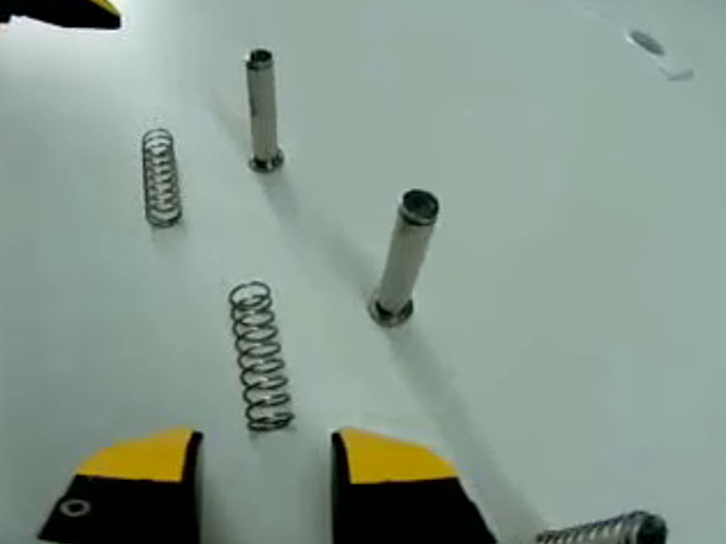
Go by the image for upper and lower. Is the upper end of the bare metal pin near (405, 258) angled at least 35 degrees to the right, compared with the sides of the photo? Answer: No
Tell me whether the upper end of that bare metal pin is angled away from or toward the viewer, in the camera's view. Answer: Toward
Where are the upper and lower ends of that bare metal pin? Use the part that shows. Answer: (423, 190) and (385, 325)
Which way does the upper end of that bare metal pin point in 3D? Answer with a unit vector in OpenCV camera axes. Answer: [0.10, -0.55, -0.83]
